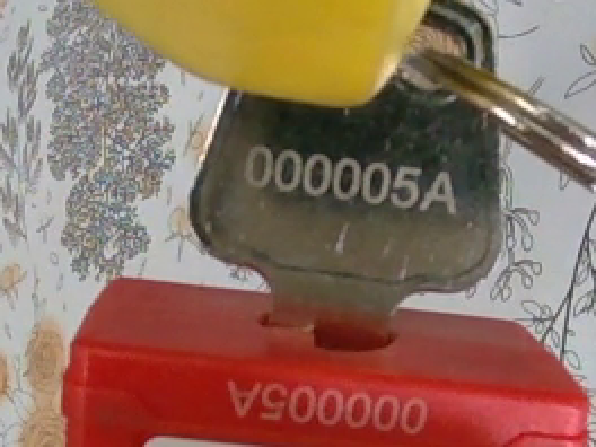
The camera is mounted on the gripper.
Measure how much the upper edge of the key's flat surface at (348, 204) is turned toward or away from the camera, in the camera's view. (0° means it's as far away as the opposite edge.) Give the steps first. Normal (right, down, forward): (-0.03, 0.10, -0.99)
Result: 5° toward
